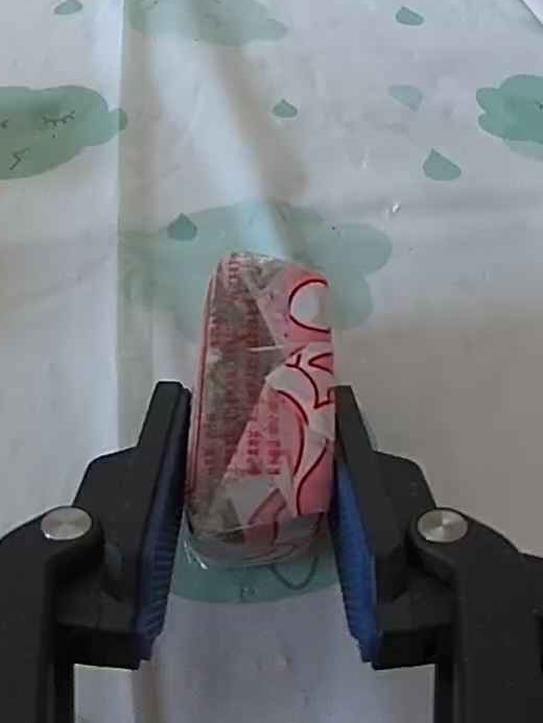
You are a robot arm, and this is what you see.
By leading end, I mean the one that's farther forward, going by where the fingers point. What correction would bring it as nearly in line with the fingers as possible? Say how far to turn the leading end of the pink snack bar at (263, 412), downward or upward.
turn it 41 degrees down
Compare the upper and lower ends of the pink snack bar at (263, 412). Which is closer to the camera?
lower
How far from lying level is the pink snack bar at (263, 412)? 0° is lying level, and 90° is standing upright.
6 degrees
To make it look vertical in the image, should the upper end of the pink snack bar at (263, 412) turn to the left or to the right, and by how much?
turn it 5 degrees left
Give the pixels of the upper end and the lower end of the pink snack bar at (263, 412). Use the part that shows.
(276, 255) and (249, 568)
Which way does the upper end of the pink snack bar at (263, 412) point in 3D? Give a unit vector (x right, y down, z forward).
x=0.07, y=-0.92, z=0.38
